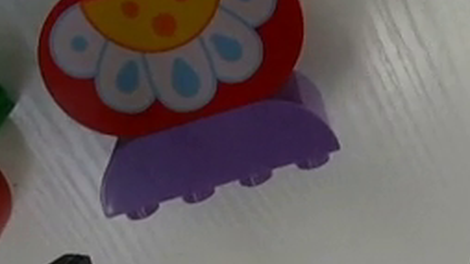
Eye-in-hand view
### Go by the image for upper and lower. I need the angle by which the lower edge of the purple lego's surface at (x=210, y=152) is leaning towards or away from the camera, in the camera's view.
24 degrees away

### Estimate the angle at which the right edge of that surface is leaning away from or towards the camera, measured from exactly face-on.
2 degrees towards

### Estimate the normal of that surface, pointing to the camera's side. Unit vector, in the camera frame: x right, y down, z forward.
[0.00, 0.38, -0.92]

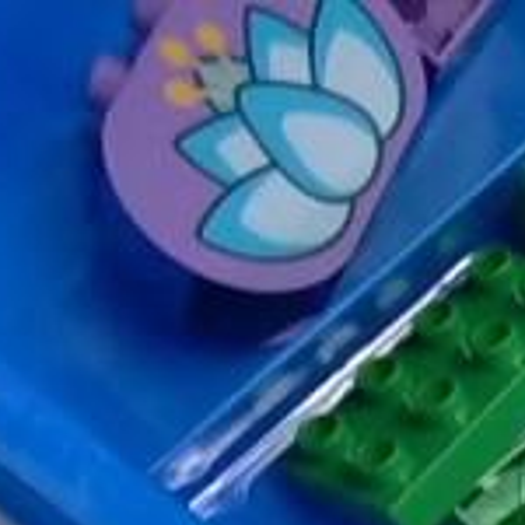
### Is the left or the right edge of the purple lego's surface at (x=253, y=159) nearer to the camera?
Left

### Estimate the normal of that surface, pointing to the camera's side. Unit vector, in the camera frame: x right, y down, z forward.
[0.13, -0.34, -0.93]

